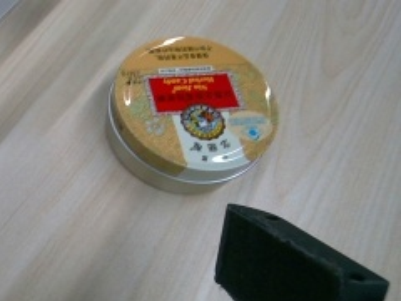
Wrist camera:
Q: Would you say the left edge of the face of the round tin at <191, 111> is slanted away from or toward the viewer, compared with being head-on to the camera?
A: Toward the viewer.
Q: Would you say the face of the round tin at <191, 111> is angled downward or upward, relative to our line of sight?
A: Upward.
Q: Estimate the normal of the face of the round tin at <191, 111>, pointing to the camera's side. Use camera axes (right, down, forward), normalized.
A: [0.38, -0.50, -0.78]
